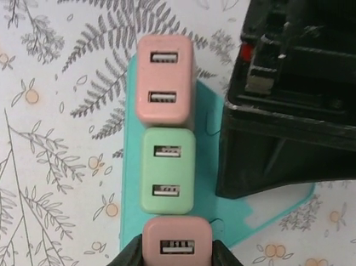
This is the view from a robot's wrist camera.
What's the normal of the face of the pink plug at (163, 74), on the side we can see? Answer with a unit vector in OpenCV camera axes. (-0.10, -0.19, -0.98)
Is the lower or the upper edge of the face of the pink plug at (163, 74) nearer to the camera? the lower edge
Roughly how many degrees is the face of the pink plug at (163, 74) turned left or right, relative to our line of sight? left by 8°
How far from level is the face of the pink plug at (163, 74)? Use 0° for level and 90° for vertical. 16°
